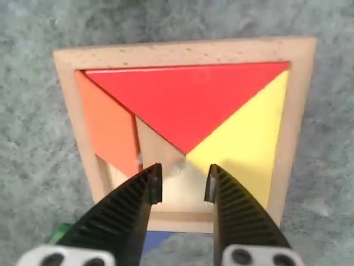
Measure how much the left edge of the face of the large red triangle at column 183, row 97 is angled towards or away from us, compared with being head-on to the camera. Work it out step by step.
Normal (right, down, forward): [-0.03, 0.49, -0.87]
Result: away from us by 1°
